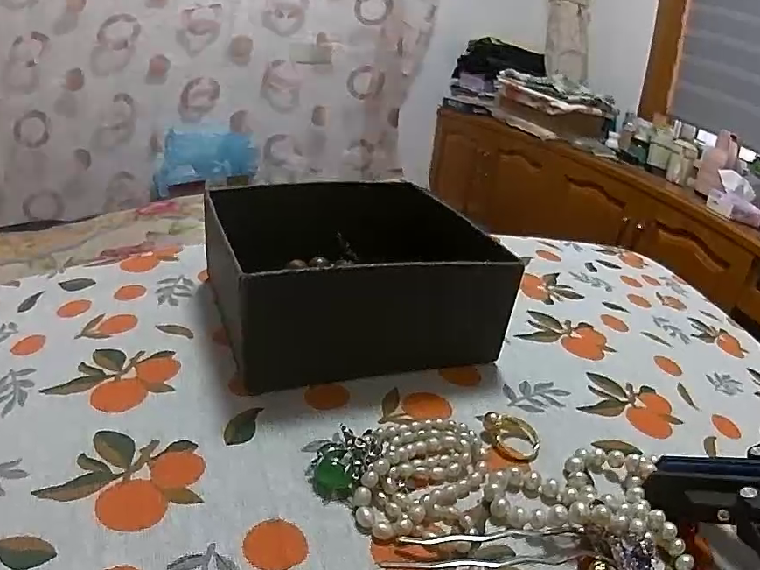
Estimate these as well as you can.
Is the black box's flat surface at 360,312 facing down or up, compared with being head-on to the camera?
down
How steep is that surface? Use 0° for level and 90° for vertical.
89°
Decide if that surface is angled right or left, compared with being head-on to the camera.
right
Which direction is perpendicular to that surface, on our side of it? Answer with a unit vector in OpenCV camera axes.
[0.36, 0.46, -0.81]
